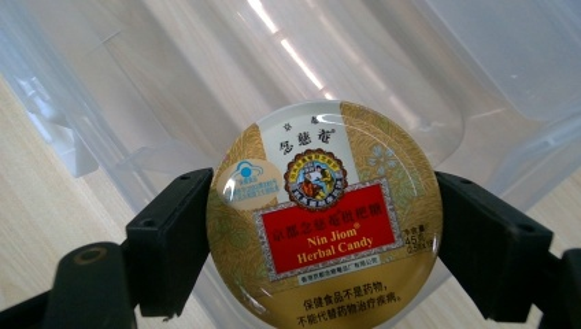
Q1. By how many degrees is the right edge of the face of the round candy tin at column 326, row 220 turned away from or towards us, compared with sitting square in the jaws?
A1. 0 deg

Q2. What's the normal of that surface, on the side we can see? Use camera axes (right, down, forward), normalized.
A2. x=0.01, y=-0.04, z=-1.00

